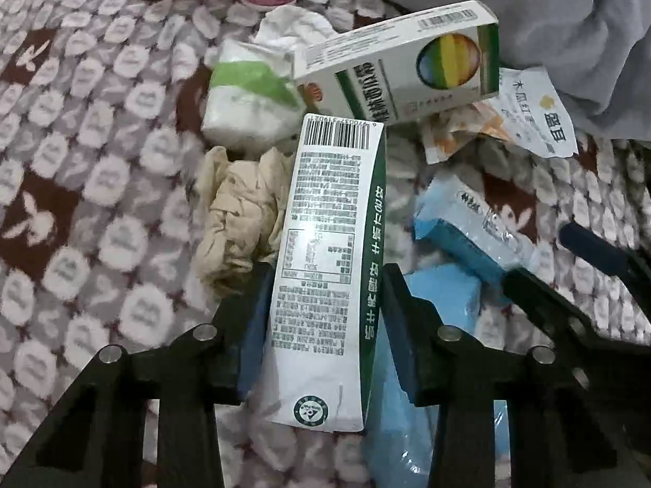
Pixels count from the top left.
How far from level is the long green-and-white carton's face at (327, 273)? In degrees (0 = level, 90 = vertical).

12 deg.

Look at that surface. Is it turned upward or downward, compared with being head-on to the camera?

Up.

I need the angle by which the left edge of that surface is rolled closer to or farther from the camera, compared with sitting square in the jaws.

0 deg.

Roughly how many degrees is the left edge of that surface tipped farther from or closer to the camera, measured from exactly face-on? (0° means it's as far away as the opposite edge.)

2 deg closer.

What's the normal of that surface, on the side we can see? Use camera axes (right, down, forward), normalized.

(0.02, -0.31, -0.95)

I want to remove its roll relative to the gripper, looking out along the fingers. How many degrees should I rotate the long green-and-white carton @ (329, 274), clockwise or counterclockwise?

Turn it 6 deg CCW.

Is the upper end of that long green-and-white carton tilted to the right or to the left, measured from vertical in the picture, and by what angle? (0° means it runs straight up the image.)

4 deg right.

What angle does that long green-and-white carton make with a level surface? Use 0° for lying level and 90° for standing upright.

3 deg.

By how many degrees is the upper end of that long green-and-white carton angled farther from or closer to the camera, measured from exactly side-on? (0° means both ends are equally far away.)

16 deg farther.

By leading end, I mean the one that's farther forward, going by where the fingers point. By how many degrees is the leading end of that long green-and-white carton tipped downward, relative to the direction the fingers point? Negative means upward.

-48

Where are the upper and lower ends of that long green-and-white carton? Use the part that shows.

(340, 115) and (316, 431)

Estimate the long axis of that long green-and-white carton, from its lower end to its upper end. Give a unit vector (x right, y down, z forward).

(0.08, -0.95, 0.31)

